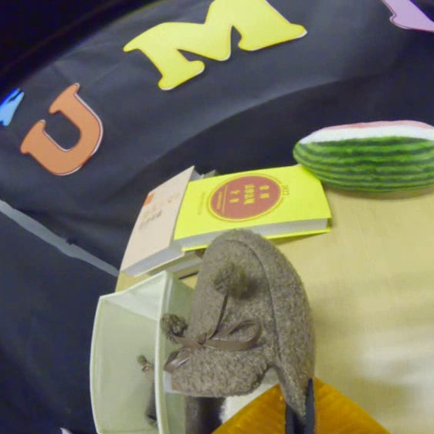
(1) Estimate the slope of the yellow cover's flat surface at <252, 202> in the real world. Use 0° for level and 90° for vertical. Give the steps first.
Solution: Normal (right, down, forward): [-0.29, -0.69, -0.66]
Up: [-0.57, -0.65, -0.50]
Result: 19°
